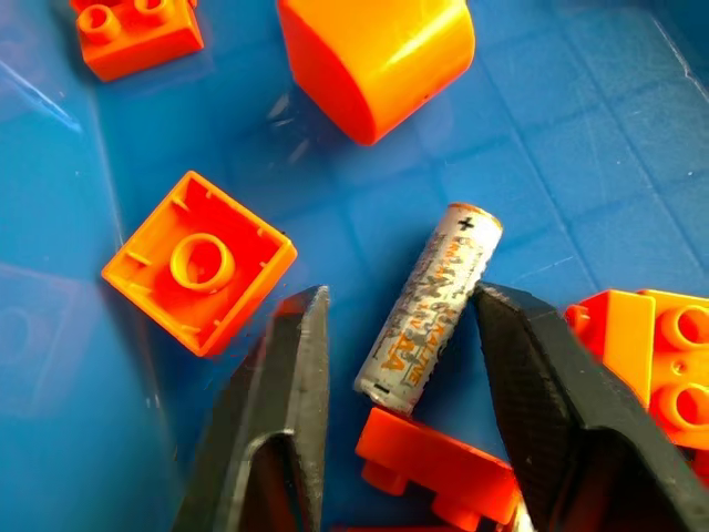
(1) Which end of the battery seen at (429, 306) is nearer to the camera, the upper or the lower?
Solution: The lower end.
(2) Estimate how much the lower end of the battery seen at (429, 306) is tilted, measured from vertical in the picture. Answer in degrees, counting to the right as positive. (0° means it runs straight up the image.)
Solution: -26
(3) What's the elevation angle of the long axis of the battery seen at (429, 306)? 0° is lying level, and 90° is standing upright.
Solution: 0°.
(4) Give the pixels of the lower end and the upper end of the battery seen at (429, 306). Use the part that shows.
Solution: (381, 405) and (478, 207)
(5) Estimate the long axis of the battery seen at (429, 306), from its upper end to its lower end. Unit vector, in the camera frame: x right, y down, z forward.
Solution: x=-0.46, y=0.86, z=-0.20
